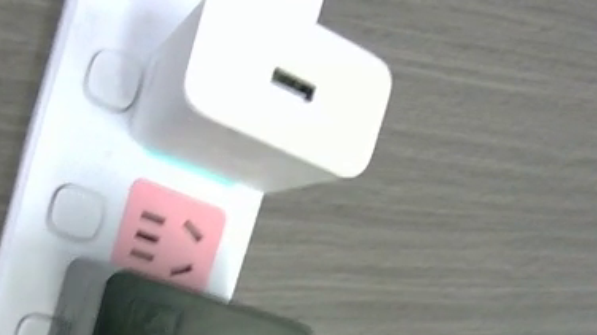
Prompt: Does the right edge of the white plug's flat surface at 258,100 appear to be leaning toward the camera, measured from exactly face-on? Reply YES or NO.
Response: NO

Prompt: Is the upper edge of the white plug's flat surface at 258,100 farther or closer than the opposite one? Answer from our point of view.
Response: Farther.

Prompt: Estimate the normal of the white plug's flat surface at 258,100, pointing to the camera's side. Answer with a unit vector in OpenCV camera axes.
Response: [0.45, -0.10, -0.89]

